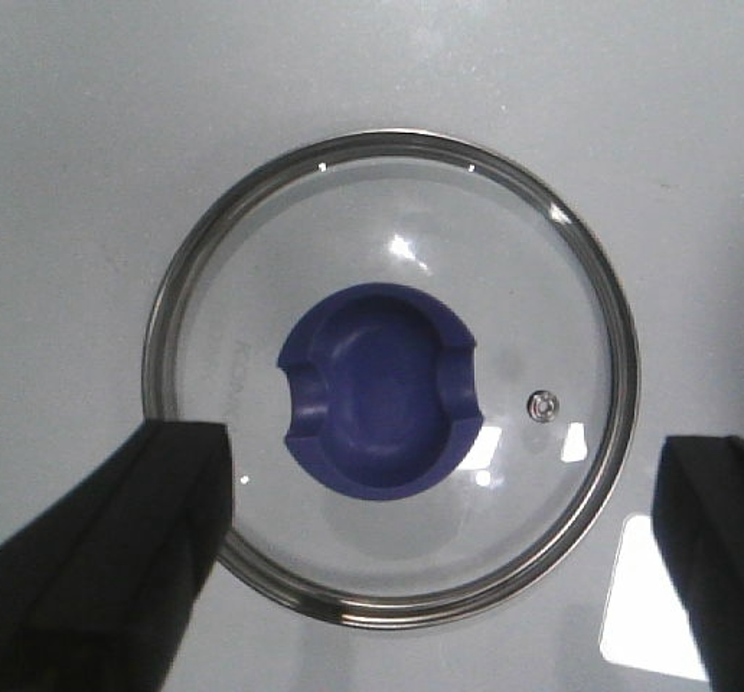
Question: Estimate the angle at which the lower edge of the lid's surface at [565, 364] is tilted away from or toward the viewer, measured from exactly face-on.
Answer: 4° away

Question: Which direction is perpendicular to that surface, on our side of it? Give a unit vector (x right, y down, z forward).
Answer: x=-0.11, y=0.04, z=-0.99

